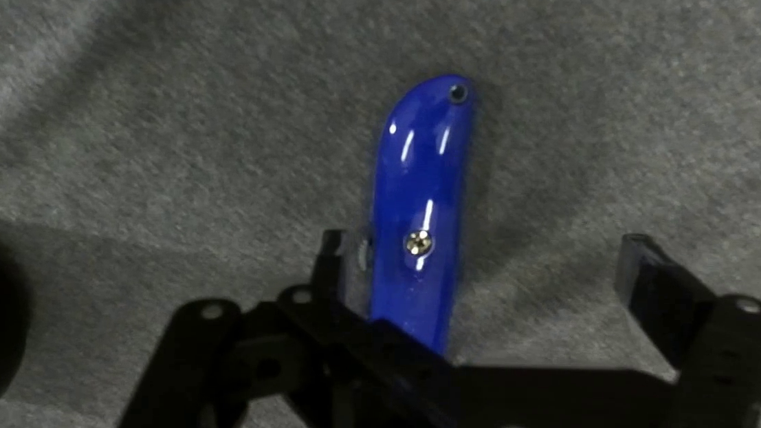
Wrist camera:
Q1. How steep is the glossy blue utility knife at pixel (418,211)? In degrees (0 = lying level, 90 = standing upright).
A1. 3°

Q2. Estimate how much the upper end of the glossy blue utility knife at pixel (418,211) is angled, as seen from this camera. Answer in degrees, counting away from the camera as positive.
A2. -20

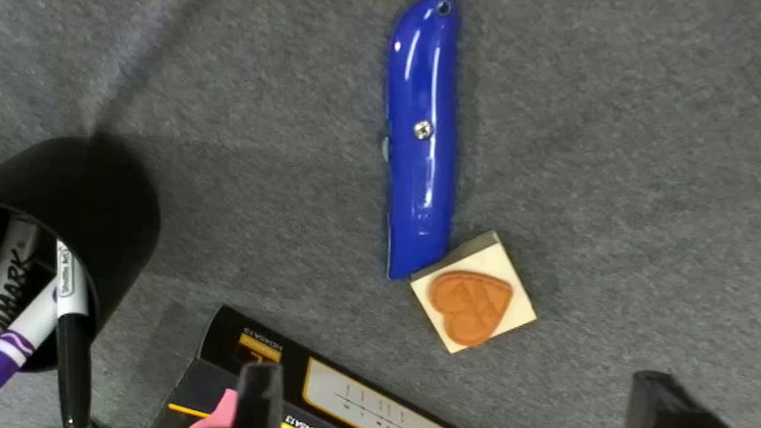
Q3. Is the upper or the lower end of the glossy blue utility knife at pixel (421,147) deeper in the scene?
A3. the lower end

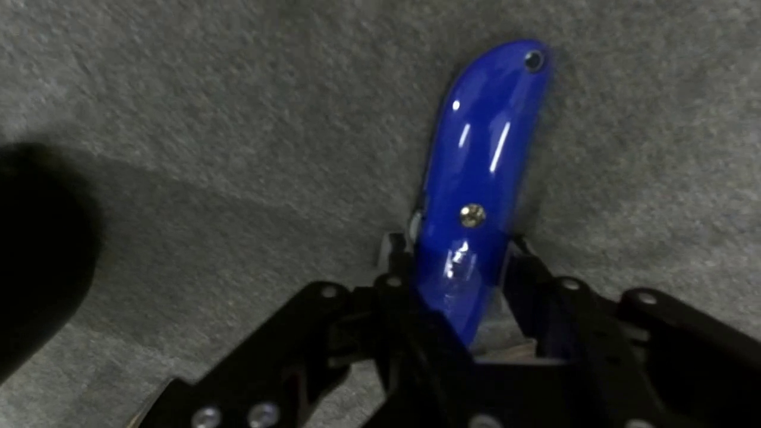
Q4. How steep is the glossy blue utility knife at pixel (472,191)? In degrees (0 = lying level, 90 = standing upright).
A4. 2°

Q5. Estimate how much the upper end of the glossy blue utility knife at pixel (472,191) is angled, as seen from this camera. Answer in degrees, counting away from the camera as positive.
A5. -18

